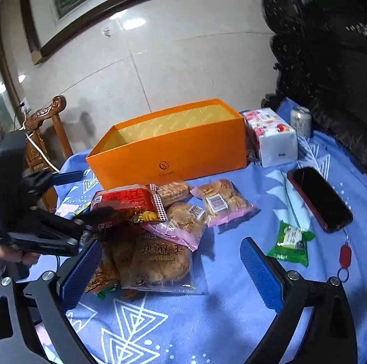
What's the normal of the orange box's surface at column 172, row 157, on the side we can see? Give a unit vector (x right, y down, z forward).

(0.06, 0.61, -0.79)

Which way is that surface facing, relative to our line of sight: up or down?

down

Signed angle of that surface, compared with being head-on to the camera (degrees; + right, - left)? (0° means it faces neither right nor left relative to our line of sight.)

1

